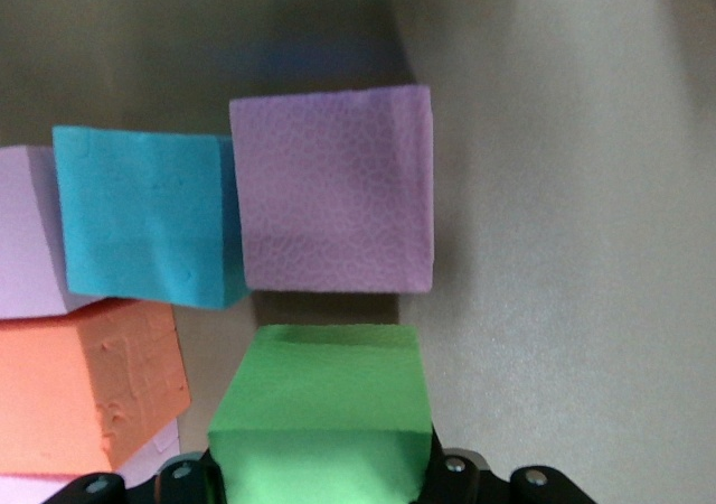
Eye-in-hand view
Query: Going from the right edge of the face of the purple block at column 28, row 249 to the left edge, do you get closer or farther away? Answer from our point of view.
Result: farther away
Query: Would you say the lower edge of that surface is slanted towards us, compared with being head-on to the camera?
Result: no
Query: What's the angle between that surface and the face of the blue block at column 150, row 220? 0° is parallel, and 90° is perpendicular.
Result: 5 deg
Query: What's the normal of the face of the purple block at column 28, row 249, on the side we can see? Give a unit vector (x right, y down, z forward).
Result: [-0.07, 0.16, -0.98]
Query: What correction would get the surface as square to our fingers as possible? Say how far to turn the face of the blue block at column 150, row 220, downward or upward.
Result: turn it upward by 5 deg
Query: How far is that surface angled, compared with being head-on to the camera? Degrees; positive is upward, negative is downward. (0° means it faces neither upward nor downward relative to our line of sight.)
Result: -8
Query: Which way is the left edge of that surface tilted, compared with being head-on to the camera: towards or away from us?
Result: away from us
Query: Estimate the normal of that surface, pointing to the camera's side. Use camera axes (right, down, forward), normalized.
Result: [-0.15, 0.17, -0.97]
